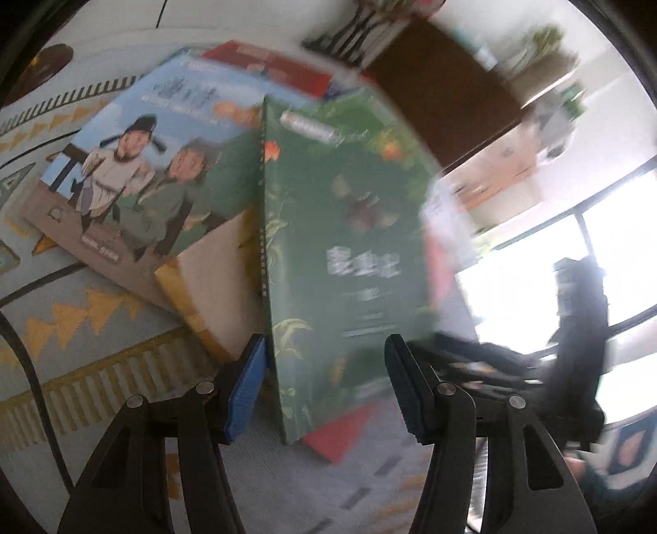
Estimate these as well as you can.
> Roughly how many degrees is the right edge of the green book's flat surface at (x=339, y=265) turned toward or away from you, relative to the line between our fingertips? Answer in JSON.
{"direction": "away", "degrees": 35}
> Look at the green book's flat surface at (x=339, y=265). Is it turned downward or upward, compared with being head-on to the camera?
up
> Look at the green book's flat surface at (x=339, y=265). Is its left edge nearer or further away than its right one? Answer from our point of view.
nearer
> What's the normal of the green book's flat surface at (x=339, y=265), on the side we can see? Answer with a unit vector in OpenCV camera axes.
(0.59, -0.24, -0.77)
